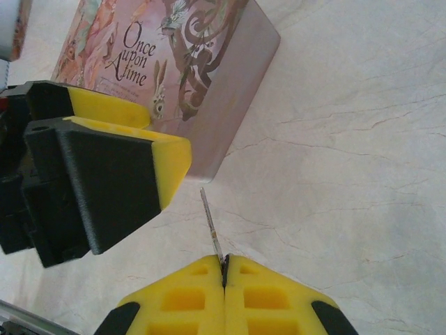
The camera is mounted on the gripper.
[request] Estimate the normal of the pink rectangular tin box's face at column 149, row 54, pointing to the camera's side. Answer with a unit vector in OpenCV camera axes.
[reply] (-0.54, -0.13, -0.83)
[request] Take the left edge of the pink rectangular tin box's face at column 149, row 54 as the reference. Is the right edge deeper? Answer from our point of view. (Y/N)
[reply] N
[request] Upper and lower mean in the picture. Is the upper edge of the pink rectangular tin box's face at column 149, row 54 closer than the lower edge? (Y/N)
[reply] N
